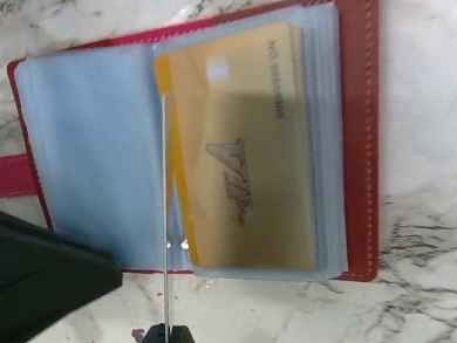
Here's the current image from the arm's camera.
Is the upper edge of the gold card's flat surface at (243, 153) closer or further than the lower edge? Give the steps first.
Normal (right, down, forward): [-0.41, 0.18, -0.89]
Result: Closer.
